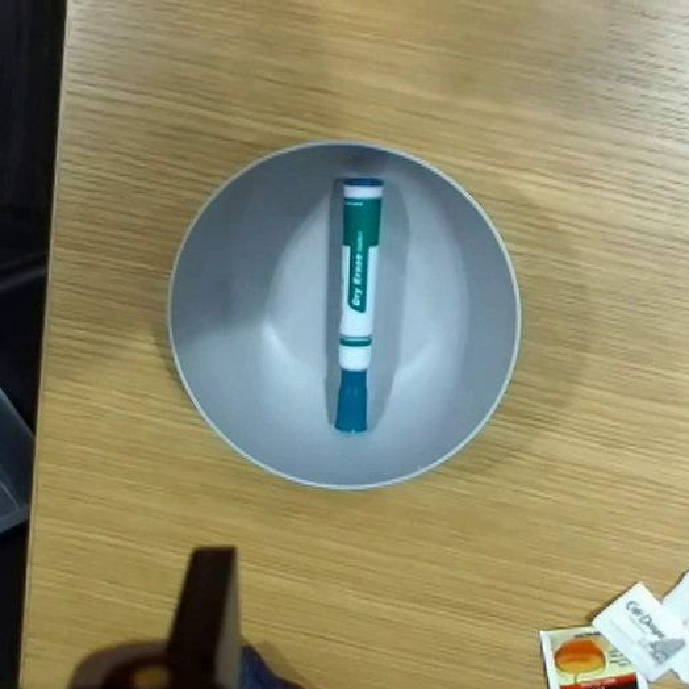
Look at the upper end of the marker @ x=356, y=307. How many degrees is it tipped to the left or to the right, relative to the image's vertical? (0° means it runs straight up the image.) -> Right by 3°.
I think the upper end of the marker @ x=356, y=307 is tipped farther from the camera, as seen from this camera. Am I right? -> No.
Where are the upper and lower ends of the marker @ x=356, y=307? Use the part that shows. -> x=363, y=177 and x=350, y=432
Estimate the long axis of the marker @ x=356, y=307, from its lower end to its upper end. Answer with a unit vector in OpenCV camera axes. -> (0.04, -0.96, -0.29)
